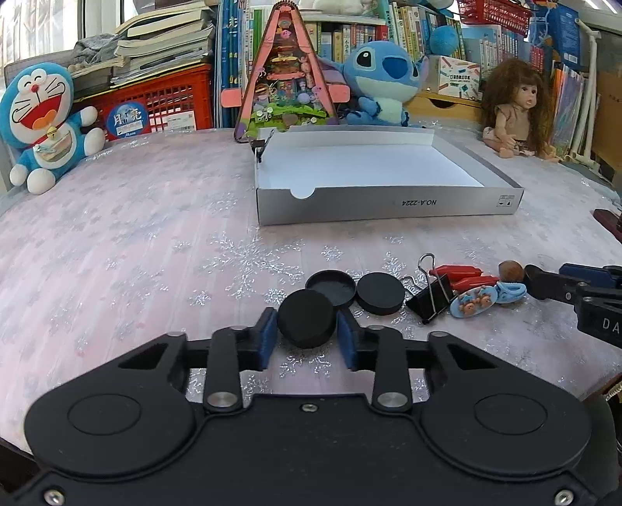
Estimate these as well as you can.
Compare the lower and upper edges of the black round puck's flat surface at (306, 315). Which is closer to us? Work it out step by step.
Normal (right, down, forward): (-0.04, -0.48, -0.87)
Result: The lower edge.

